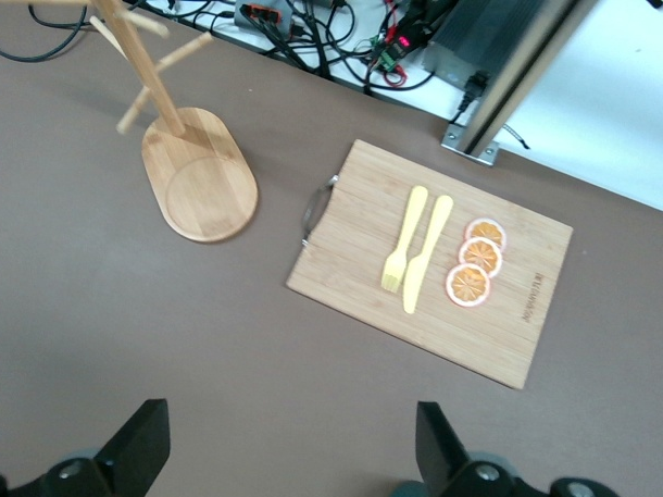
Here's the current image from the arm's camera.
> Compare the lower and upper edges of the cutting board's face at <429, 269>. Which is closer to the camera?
the lower edge
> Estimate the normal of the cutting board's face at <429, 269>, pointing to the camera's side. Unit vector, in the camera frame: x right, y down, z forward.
x=0.04, y=-0.28, z=-0.96
